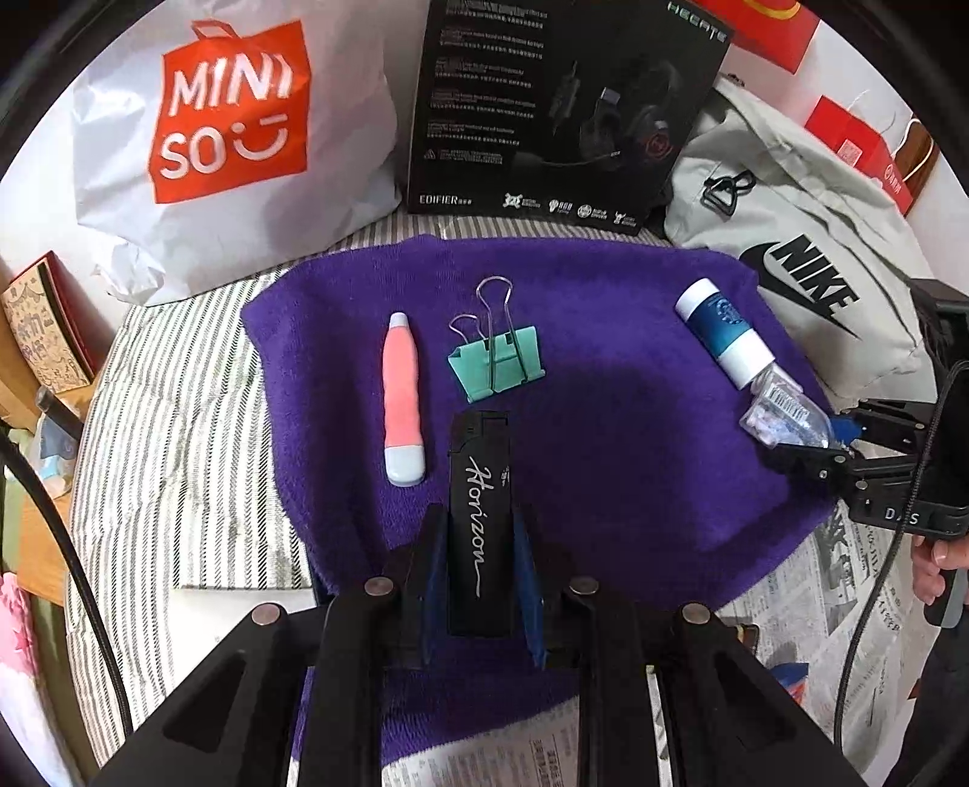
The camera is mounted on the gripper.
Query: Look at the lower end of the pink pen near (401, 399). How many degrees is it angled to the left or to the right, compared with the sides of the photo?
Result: 3 degrees right.
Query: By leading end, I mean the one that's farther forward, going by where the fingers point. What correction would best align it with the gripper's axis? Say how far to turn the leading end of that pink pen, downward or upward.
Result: Turn it 48 degrees down.
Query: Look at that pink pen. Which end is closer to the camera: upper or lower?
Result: Lower.
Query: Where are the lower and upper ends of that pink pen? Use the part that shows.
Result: (407, 487) and (397, 312)
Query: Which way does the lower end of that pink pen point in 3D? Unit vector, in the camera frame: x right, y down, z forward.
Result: (0.16, 0.85, -0.50)
